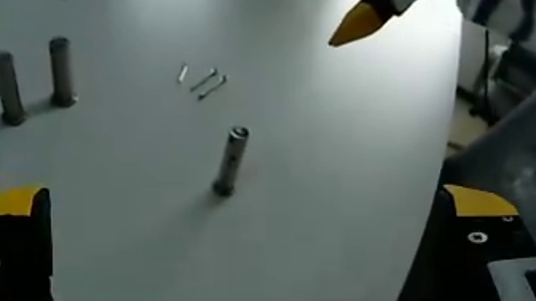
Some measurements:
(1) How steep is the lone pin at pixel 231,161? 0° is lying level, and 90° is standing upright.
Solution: 88 degrees
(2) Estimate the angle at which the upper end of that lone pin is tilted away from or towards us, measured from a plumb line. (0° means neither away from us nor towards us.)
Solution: 1 degree away
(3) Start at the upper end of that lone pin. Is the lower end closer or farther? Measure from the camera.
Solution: farther
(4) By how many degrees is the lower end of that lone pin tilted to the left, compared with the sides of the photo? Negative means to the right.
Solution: 17
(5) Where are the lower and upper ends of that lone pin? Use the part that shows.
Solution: 220,196 and 241,126
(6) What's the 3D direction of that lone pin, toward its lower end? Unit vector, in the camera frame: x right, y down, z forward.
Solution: (-0.26, 0.71, 0.66)
